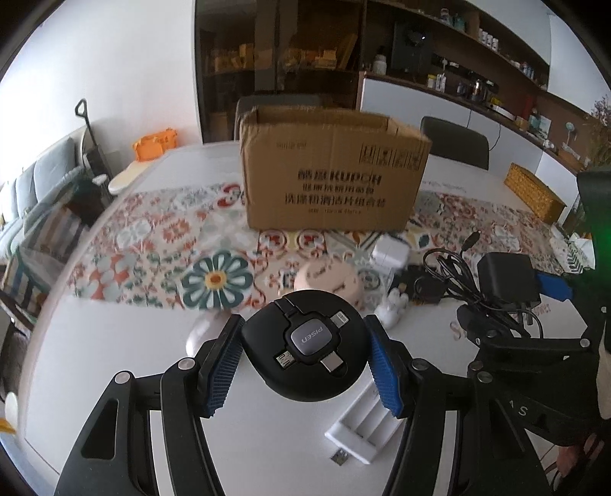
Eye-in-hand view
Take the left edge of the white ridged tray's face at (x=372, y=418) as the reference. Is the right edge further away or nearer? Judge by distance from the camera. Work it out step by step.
Normal (right, down, forward): x=0.11, y=-0.66, z=-0.74
Result: further away

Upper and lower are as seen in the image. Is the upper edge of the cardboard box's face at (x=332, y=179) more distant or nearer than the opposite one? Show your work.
Normal (right, down, forward): x=0.08, y=0.65, z=-0.75
Result: nearer

